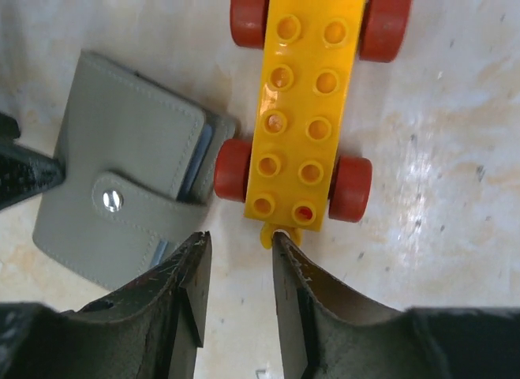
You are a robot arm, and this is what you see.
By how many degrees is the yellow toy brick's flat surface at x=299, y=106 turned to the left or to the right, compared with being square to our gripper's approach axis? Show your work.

Normal (right, down, forward): (-0.16, 0.24, -0.96)
Fingers: (-0.03, -0.76, 0.65)
Result: 14 degrees left

